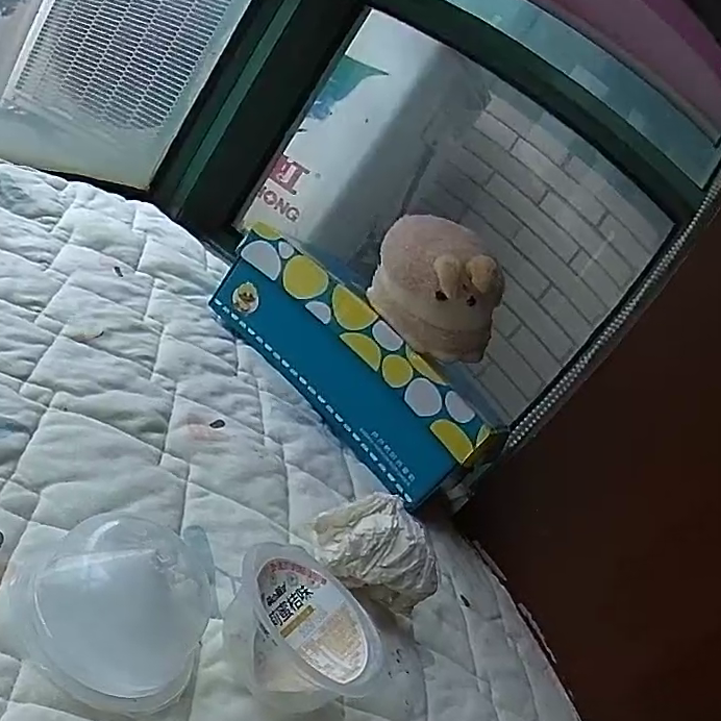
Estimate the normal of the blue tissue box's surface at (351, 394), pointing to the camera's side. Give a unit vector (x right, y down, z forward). [-0.41, 0.06, -0.91]
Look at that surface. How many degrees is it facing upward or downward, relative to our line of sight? 7 deg down.
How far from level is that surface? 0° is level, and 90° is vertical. 84 deg.
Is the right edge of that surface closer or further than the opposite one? Closer.
